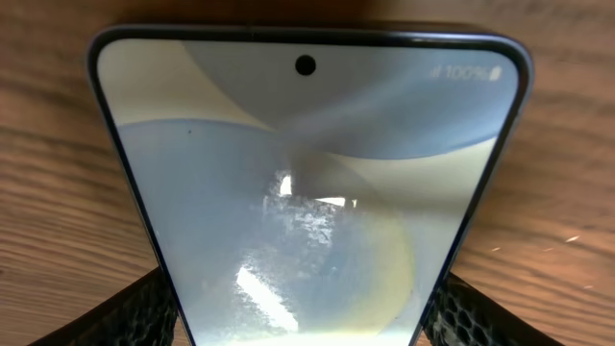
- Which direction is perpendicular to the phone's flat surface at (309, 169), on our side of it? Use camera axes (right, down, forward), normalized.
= x=-0.02, y=0.50, z=-0.86
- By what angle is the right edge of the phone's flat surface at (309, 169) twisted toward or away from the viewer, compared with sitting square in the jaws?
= Toward by 1°
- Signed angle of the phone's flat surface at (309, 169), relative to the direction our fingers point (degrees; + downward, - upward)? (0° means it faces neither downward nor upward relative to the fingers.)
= 4
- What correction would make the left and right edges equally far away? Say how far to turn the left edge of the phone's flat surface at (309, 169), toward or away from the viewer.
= Turn it toward the viewer by 1°
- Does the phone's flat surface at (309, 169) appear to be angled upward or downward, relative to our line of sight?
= Down
